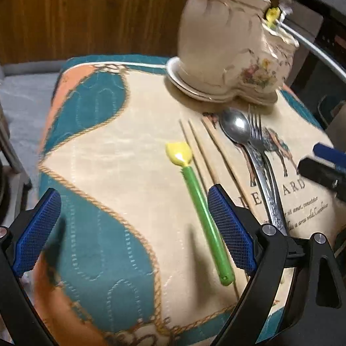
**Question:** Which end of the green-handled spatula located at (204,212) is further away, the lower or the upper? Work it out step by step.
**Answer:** Ends: upper (174,140); lower (229,284)
Axis, lower to upper (right, down, forward): x=-0.32, y=-0.84, z=0.44
Result: Upper

